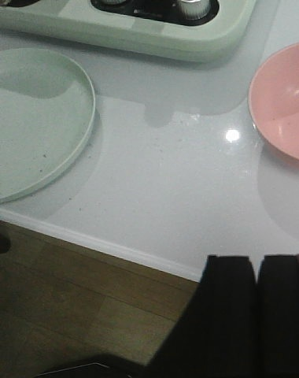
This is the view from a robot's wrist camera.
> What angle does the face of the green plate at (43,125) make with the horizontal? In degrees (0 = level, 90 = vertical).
1°
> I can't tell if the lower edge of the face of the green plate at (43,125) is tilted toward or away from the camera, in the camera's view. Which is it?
toward the camera
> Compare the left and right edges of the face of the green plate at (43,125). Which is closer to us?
the right edge
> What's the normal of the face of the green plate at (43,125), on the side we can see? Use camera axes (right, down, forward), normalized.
[-0.27, -0.43, -0.86]
